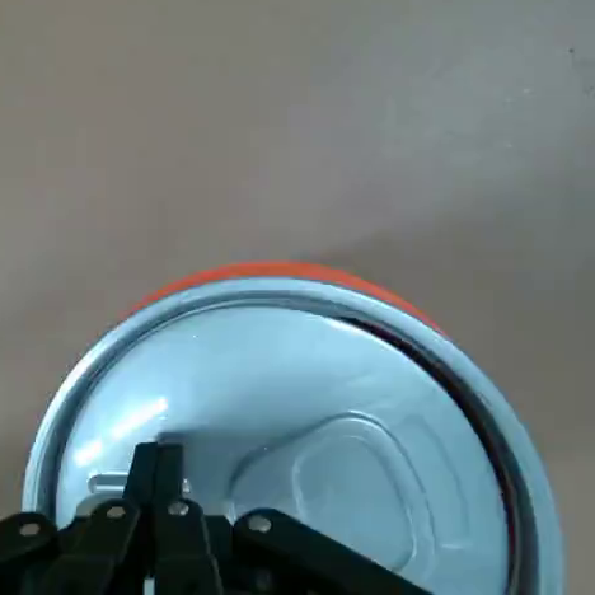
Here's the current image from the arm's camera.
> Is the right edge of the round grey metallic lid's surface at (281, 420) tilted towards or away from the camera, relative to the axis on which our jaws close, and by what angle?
Towards the camera by 11°
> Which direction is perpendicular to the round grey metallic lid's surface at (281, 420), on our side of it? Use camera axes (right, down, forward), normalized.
(0.03, 0.06, -1.00)
